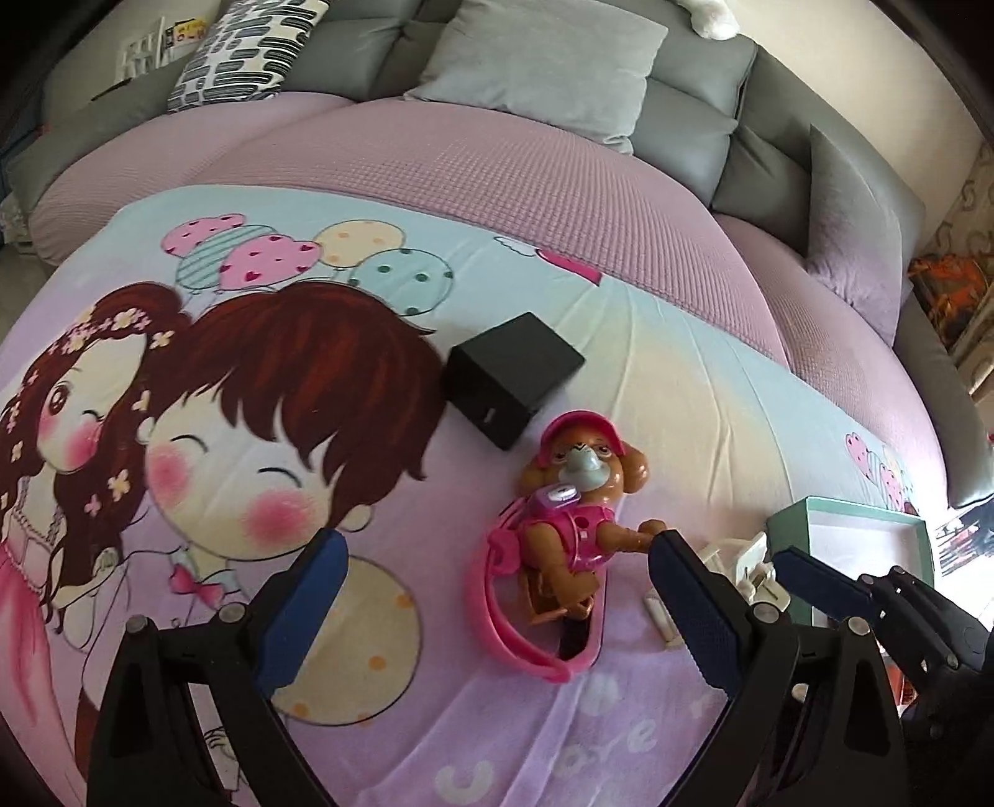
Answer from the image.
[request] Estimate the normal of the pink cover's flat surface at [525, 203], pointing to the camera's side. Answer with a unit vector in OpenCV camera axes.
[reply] (0.22, -0.51, -0.83)
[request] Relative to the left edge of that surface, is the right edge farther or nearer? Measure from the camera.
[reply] farther
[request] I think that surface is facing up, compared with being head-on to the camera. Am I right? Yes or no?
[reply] yes
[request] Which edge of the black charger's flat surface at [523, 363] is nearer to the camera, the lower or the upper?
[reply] lower
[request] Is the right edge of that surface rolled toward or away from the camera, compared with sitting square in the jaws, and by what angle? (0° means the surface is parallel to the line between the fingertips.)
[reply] away by 18 deg
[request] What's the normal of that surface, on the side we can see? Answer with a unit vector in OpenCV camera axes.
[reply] (0.33, -0.60, -0.73)
